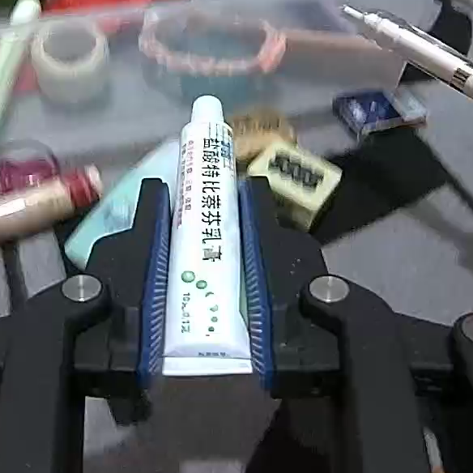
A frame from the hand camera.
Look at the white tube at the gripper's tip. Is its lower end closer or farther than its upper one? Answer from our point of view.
closer
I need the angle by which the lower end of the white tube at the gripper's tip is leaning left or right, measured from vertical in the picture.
1° left
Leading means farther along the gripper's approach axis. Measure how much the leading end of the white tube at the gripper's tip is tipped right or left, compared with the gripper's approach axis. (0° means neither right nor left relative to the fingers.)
1° right
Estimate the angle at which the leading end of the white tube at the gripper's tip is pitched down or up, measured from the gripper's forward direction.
9° up
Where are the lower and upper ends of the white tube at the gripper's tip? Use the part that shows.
(202, 375) and (207, 95)
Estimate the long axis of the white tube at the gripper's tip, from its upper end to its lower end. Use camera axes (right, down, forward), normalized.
[0.04, 0.69, -0.72]
